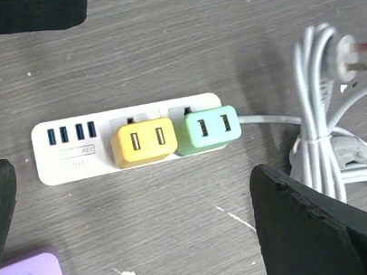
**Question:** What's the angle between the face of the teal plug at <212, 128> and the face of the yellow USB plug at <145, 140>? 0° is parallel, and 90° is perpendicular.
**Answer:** 2°

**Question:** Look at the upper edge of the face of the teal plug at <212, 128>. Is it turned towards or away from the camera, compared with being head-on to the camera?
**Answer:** away

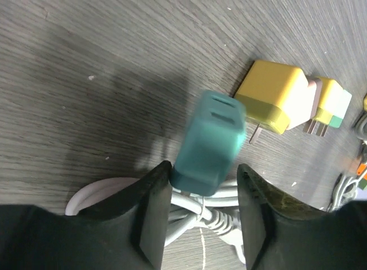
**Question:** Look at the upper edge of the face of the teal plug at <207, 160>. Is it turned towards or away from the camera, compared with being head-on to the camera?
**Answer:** towards

